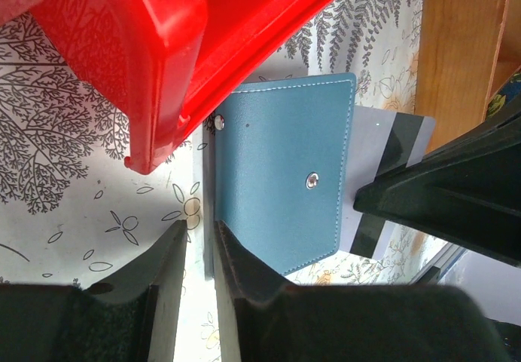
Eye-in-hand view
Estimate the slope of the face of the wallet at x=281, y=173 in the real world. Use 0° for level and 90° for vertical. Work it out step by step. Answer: Normal (right, down, forward): [0.60, 0.28, -0.75]
Up: [0.73, 0.27, -0.63]
Result: 11 deg
